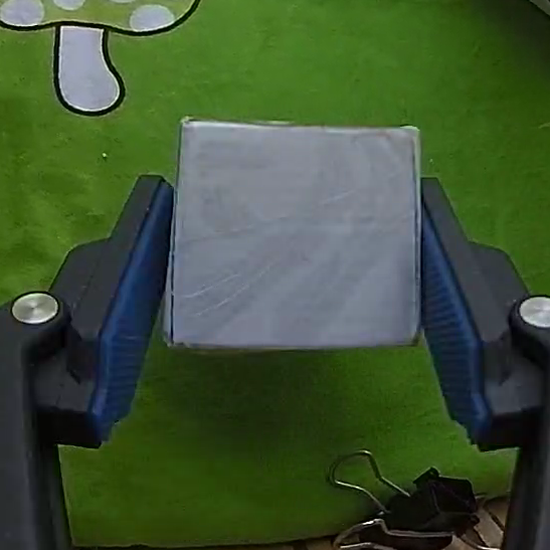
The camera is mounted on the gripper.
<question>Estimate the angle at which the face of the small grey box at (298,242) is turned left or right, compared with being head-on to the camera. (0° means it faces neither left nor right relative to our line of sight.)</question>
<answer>right by 7°</answer>
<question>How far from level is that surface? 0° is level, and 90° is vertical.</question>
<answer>11°</answer>
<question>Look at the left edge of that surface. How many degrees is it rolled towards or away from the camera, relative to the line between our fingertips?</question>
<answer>towards the camera by 5°</answer>
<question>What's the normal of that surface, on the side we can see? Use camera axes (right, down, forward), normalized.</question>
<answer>[0.08, 0.03, -1.00]</answer>
